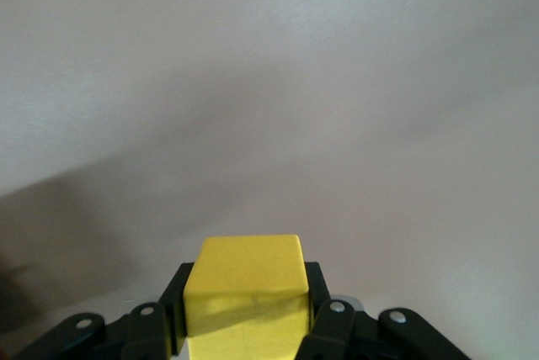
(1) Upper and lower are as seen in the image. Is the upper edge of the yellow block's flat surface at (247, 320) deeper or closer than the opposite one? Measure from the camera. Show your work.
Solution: Normal (right, down, forward): x=-0.02, y=0.28, z=-0.96
Result: closer
